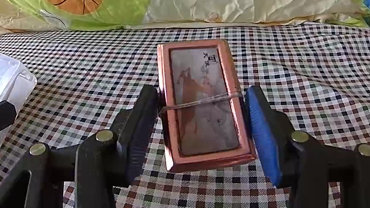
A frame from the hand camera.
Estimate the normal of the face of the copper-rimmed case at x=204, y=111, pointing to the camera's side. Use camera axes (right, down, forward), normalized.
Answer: (-0.02, -0.34, -0.94)
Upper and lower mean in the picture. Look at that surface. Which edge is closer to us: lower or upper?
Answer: Lower
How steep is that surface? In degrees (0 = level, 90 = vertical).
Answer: 27°
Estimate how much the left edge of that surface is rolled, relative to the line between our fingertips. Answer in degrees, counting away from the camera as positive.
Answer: -2
